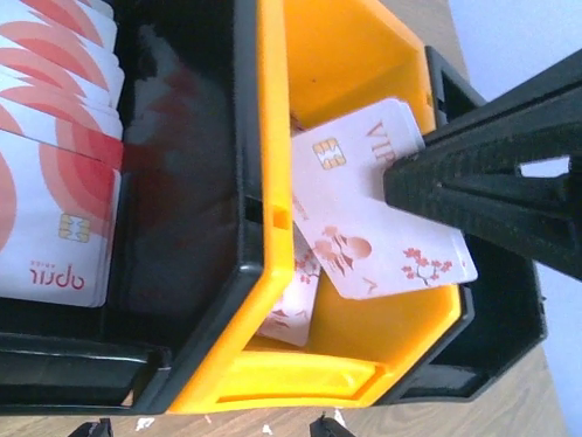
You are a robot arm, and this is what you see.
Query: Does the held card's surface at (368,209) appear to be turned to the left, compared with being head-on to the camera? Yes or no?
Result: Yes
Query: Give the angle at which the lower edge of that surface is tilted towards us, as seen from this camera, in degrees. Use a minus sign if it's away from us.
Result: -31
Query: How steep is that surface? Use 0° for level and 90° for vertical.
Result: 80°
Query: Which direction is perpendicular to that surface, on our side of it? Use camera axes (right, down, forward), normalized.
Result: (-0.26, 0.53, -0.81)
